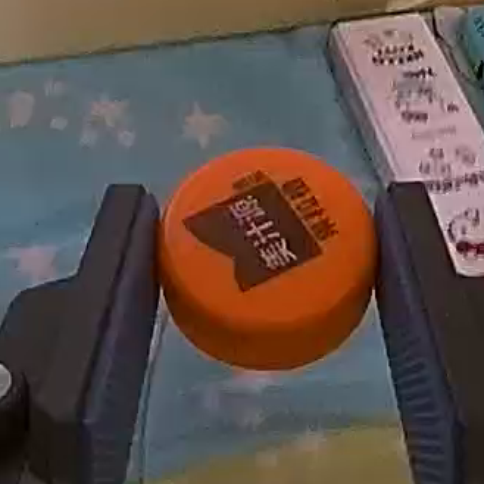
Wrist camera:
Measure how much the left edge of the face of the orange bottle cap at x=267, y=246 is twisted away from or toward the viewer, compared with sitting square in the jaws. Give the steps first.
Normal (right, down, forward): (-0.02, -0.50, -0.86)
Line between the fingertips: (1.00, 0.01, -0.02)
Result: 0 deg

